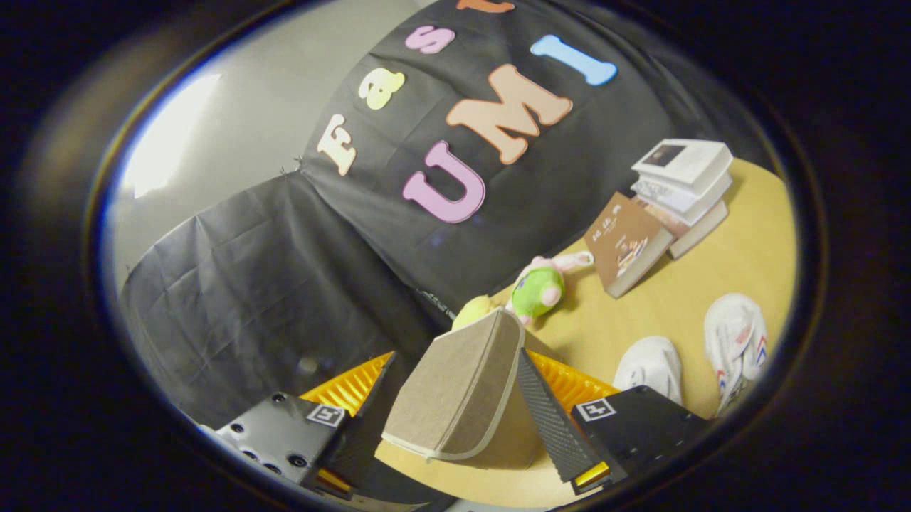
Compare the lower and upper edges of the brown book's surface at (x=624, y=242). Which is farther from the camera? the upper edge
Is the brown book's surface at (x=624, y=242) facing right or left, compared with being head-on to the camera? left
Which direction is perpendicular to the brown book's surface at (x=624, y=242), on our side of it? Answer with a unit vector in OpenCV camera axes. x=-0.87, y=-0.50, z=0.05
